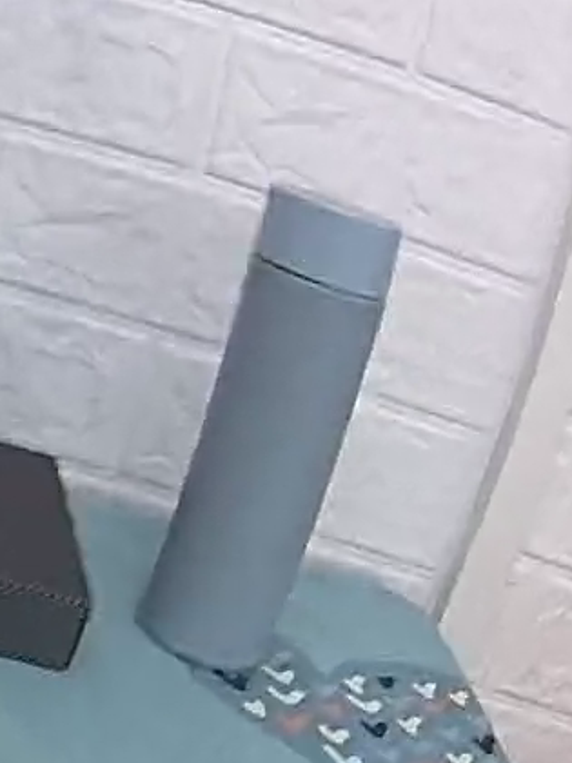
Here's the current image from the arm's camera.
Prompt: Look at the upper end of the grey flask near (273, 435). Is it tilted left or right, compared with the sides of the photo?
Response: right

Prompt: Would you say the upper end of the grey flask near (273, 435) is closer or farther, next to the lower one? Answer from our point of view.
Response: closer

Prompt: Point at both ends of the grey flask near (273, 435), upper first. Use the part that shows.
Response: (338, 204) and (191, 661)

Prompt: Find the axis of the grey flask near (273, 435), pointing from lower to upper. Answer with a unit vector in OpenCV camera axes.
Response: (0.32, -0.93, -0.20)

